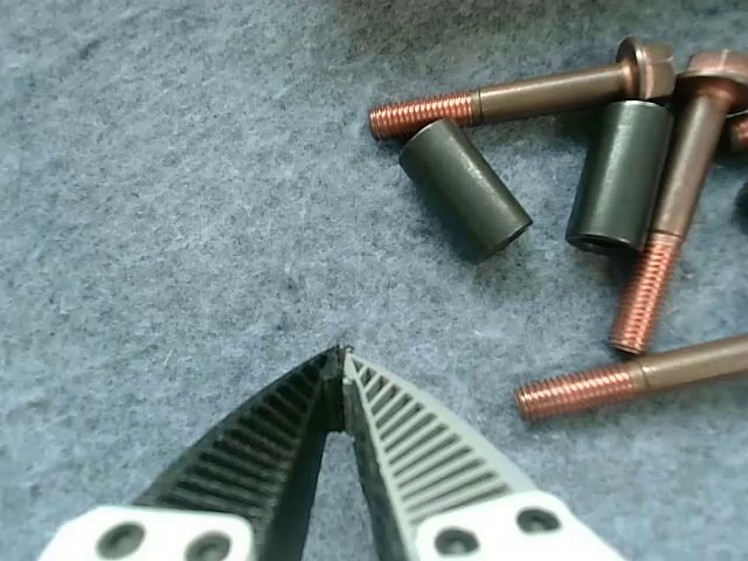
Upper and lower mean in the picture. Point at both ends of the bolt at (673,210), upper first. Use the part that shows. (723,49) and (626,351)
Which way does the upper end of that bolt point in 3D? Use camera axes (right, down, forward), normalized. (0.30, -0.95, -0.02)
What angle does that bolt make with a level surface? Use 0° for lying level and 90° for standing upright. 6°.
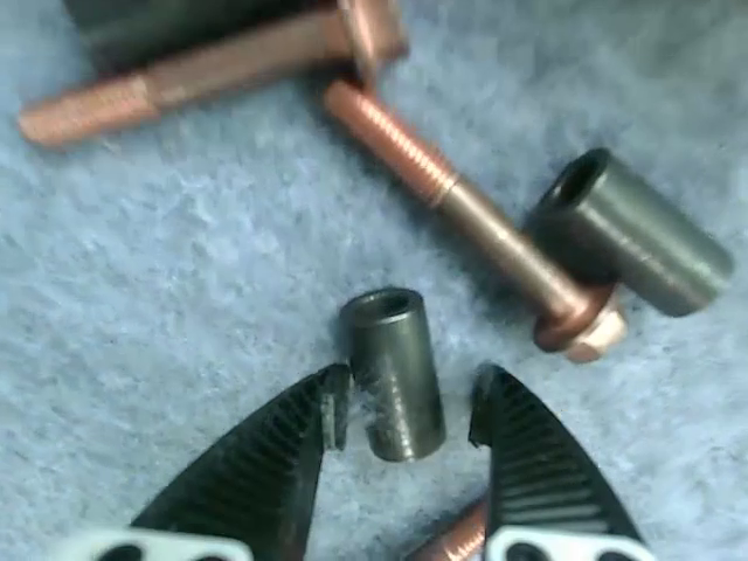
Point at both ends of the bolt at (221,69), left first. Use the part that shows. (21,130) and (401,16)
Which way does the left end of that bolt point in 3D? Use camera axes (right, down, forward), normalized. (-0.96, 0.19, 0.21)
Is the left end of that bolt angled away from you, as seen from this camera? Yes.
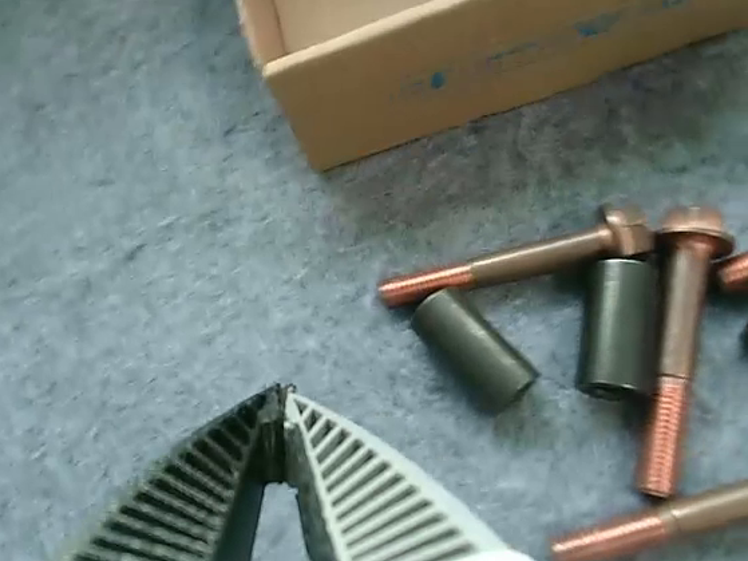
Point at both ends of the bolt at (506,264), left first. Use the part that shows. (380,295) and (651,229)
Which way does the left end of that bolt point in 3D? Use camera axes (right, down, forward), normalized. (-0.95, 0.24, 0.19)
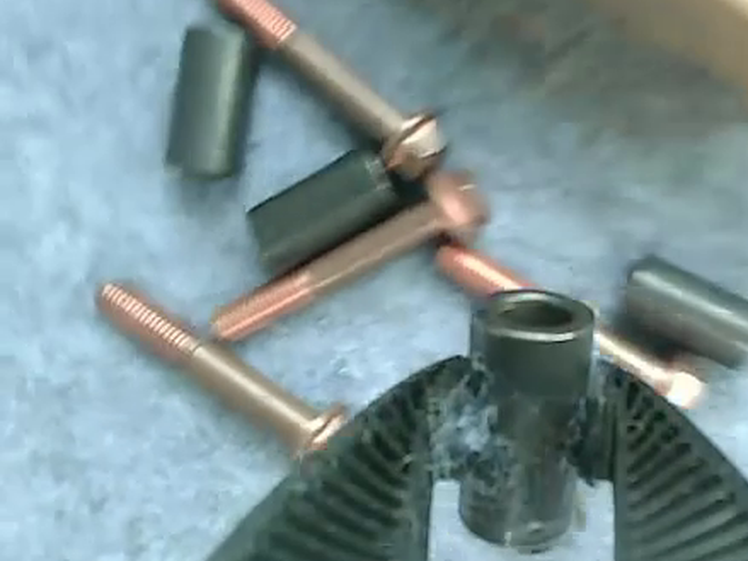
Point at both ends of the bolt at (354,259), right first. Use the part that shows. (480,192) and (215,333)
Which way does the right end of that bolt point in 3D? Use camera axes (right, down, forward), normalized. (0.82, -0.44, -0.36)
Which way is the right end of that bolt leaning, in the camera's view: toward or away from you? Toward.
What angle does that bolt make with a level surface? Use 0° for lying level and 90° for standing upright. 7°.
